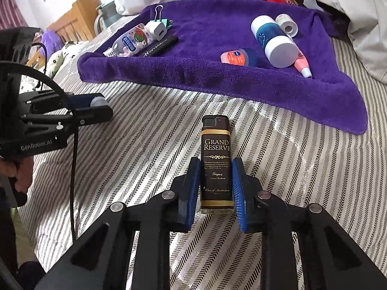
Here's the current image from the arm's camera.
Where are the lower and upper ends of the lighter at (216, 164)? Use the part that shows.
(216, 212) and (215, 115)
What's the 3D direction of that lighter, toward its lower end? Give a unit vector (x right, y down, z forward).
(-0.05, 0.91, -0.40)
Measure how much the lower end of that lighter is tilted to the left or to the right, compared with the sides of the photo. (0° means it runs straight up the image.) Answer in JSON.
{"direction": "right", "degrees": 1}
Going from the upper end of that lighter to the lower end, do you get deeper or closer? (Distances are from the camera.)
closer
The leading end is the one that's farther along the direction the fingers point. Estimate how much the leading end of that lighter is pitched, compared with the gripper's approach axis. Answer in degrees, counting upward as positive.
43
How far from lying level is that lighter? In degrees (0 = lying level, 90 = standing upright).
2°
